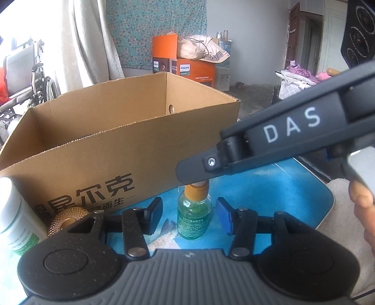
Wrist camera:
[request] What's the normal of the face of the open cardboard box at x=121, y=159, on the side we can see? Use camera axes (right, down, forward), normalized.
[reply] [0.54, 0.52, -0.66]
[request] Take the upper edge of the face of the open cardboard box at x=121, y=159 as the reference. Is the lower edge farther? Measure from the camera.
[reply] yes
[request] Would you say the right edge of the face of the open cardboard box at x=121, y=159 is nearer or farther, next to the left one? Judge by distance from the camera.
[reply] farther
